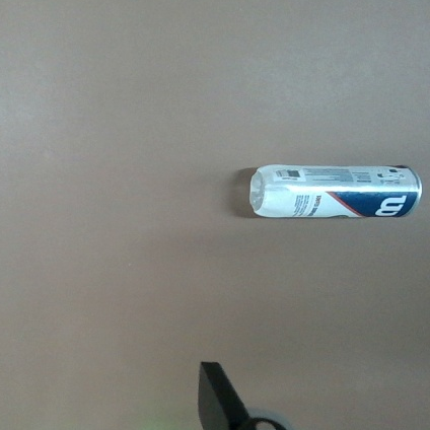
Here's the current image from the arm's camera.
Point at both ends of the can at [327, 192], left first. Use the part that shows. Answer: [250, 194] and [421, 189]
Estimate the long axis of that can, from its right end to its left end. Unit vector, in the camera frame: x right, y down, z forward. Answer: [-0.97, 0.02, -0.26]
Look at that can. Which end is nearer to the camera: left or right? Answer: left
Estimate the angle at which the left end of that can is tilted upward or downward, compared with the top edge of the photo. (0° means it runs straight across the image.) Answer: 2 degrees down
